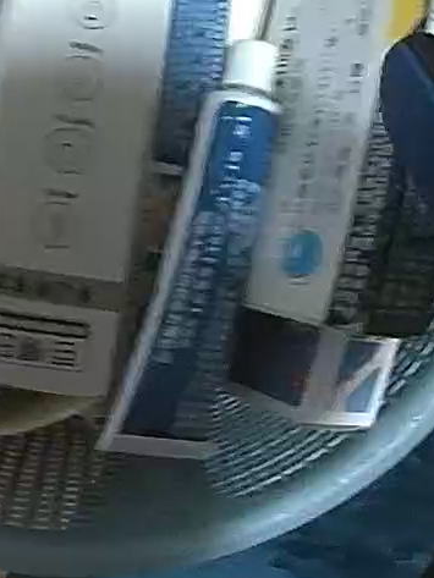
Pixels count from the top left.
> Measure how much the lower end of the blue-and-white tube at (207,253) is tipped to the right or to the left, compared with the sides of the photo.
14 degrees to the left
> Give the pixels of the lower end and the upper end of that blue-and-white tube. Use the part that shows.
(150,460) and (254,40)
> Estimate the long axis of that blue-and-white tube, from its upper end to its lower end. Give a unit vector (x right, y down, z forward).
x=-0.21, y=0.98, z=0.03
